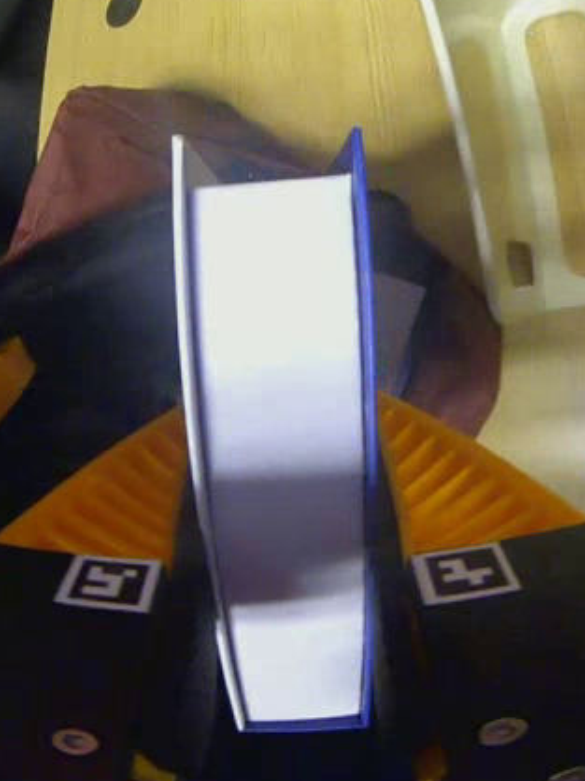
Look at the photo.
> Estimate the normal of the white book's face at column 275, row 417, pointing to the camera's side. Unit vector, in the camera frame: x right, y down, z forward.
x=0.00, y=0.20, z=-0.98
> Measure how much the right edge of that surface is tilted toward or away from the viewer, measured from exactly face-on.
toward by 2 degrees
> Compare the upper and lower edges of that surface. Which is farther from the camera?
lower
